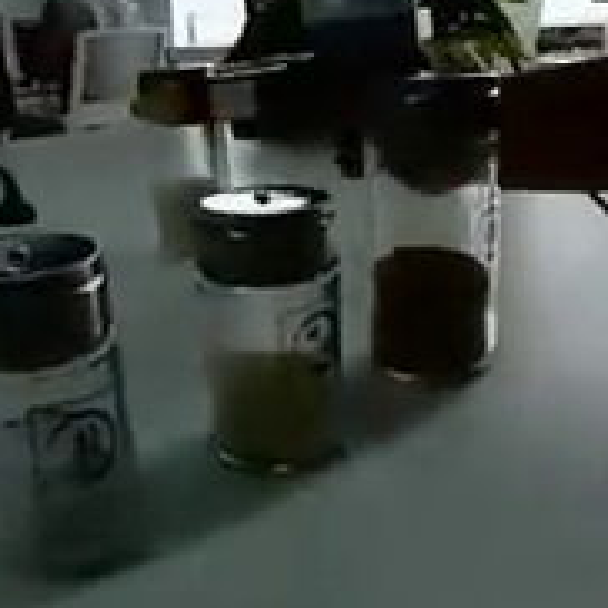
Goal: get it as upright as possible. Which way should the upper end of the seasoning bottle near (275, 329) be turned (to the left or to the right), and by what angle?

0 degrees.

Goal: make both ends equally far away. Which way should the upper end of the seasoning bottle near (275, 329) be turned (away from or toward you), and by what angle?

Turn it away from me by 21 degrees.

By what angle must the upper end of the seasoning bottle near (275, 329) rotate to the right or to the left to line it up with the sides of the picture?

Turn it to the right by 3 degrees.

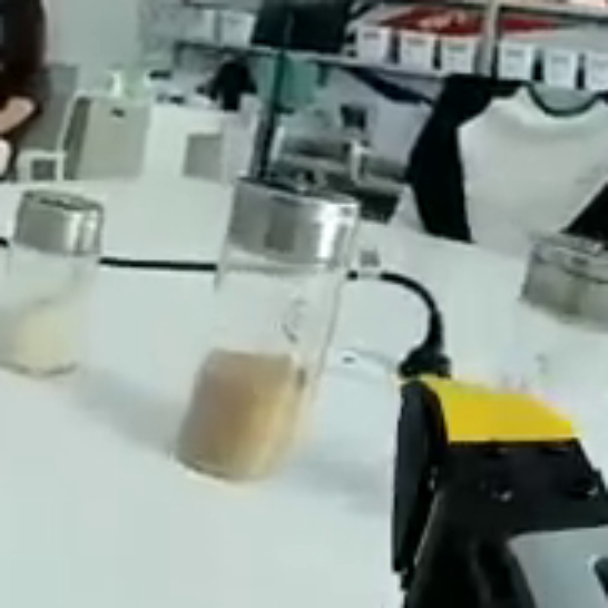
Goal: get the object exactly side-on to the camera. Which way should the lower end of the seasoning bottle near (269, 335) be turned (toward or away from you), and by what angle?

Turn it toward me by 17 degrees.

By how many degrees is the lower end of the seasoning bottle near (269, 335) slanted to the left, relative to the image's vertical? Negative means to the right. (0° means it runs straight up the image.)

16

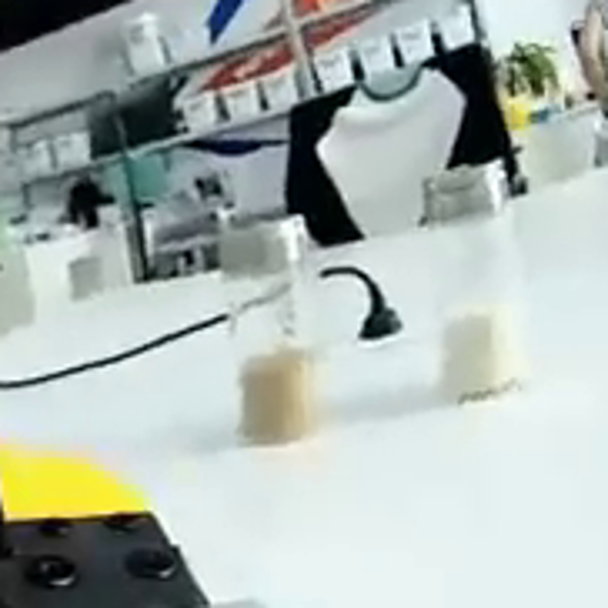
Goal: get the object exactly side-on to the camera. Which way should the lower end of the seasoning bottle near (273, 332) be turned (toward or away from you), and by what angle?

Turn it toward me by 11 degrees.

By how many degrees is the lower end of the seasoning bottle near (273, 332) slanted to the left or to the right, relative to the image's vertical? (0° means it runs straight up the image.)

To the right by 3 degrees.

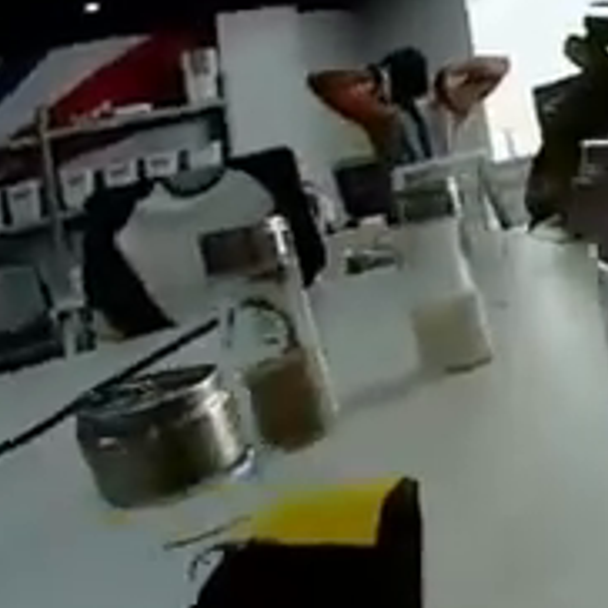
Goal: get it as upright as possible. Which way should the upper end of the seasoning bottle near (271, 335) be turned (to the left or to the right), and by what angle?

Turn it to the right by 1 degree.

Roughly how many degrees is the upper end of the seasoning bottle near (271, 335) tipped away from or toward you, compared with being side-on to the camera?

Toward me by 7 degrees.

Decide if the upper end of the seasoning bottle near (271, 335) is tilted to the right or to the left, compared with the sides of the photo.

To the left.

